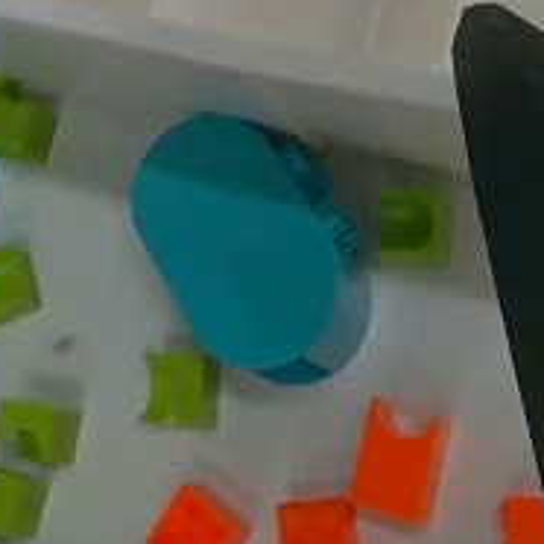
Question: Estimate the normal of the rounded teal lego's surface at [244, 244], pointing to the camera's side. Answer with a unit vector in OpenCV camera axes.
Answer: (-0.31, -0.19, -0.93)

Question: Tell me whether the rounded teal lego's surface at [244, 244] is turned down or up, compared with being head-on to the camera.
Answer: Up.

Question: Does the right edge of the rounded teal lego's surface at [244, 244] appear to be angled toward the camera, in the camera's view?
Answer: Yes.

